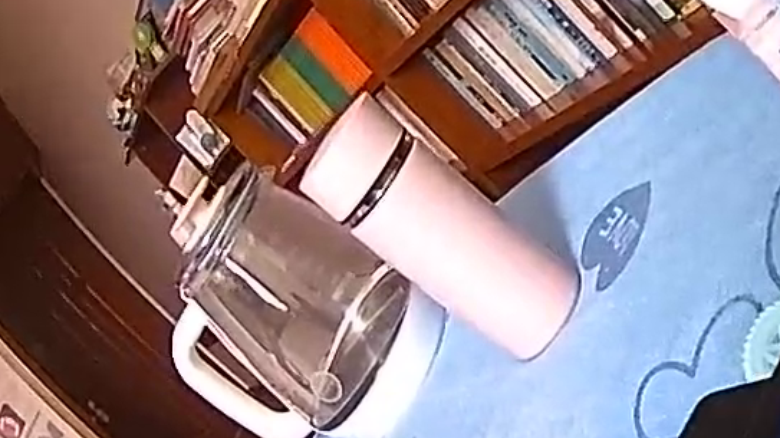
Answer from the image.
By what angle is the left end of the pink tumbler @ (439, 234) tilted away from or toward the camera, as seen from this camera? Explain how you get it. Ends: left (330, 126); right (556, 334)
Axis, right to left (right, down, forward): x=-0.75, y=-0.64, z=-0.19
Result: 14 deg toward the camera.
